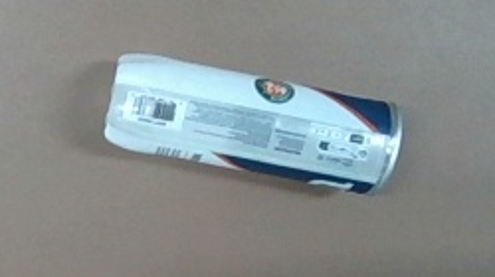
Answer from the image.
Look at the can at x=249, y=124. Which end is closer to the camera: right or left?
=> left
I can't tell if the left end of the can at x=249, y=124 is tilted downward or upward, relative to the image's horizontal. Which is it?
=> up
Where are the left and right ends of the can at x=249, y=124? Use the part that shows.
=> x=111, y=93 and x=397, y=157
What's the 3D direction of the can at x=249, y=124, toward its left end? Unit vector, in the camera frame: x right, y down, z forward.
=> x=-0.96, y=-0.22, z=-0.19
